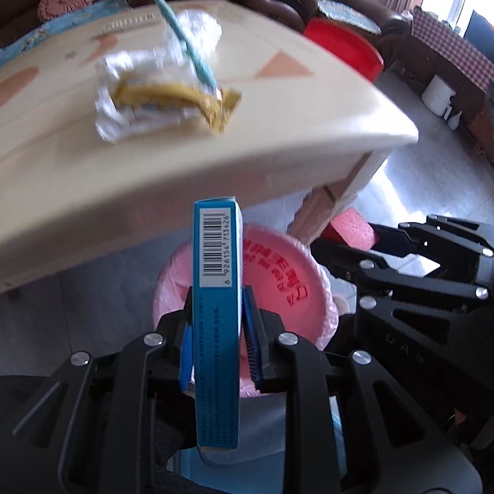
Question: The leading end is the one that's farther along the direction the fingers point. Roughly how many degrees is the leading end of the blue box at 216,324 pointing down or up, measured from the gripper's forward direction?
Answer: 62° up

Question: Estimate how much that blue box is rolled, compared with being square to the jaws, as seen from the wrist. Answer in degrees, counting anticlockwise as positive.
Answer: 1

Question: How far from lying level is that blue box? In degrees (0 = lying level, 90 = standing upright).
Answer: 12°

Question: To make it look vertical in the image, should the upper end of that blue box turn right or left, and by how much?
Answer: Turn it 1° right

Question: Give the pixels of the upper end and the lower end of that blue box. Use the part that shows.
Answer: 216,197 and 218,448

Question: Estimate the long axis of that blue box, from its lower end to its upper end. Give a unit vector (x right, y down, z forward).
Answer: x=-0.03, y=-0.99, z=0.17

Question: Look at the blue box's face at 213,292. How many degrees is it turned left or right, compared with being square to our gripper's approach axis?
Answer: 2° left

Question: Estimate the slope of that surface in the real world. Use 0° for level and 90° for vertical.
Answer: 12°

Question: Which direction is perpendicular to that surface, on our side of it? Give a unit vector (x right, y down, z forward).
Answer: x=0.09, y=-0.18, z=-0.98

